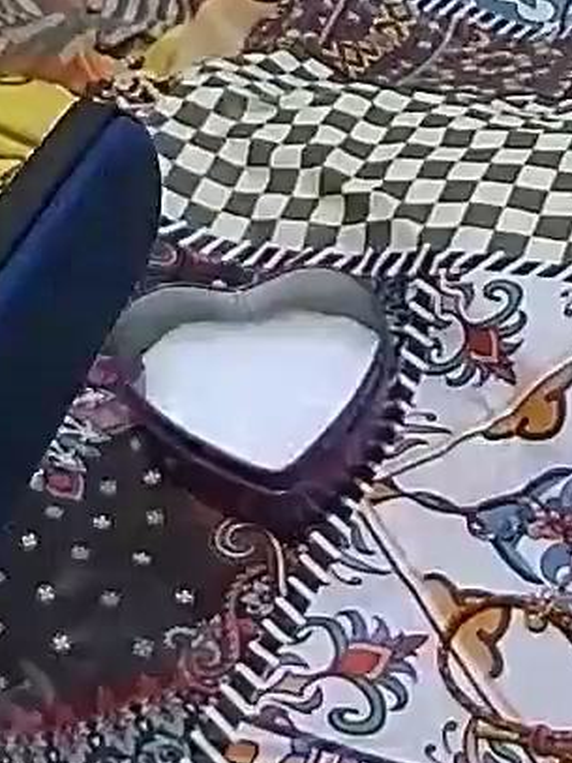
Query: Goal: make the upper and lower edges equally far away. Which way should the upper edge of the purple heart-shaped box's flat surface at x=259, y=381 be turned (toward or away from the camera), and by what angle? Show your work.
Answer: Normal (right, down, forward): x=-0.16, y=-0.66, z=-0.74
Result: turn it 42 deg toward the camera
